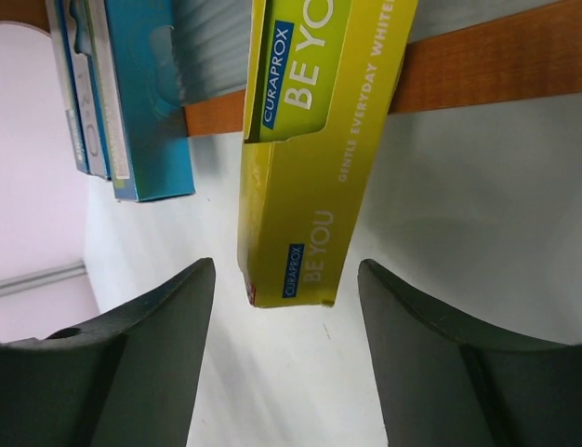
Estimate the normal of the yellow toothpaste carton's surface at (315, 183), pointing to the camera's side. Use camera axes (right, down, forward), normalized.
(0.17, 0.42, -0.89)
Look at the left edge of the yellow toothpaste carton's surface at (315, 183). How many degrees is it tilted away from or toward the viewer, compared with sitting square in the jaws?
10° toward the viewer.
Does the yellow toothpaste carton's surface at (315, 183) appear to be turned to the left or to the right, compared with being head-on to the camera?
To the right.
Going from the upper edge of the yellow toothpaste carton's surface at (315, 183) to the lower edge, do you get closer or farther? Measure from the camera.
Farther.
